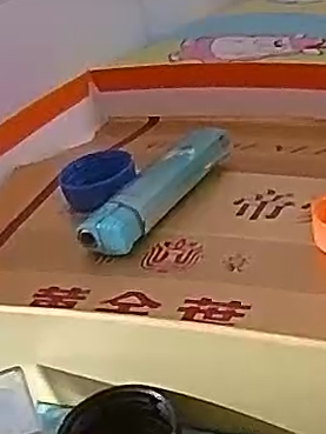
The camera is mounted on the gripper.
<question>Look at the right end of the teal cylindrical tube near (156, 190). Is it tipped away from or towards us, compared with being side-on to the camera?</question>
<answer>away from us</answer>
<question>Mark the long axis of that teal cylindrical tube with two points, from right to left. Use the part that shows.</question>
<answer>(224, 130) and (91, 253)</answer>
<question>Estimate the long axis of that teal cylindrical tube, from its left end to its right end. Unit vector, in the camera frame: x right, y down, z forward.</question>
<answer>x=0.51, y=-0.52, z=0.68</answer>
